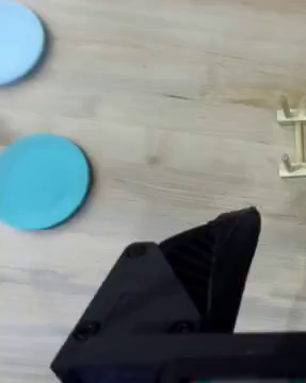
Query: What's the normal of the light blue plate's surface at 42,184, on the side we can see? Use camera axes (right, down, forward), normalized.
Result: (-0.42, -0.15, -0.89)
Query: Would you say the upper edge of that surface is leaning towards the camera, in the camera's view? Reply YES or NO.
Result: NO
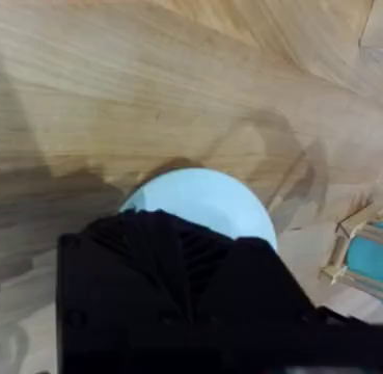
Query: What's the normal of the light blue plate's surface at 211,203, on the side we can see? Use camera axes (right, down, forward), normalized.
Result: (0.50, 0.06, -0.87)
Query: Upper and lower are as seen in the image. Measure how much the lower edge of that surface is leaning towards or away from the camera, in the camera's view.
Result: away from the camera by 6 degrees
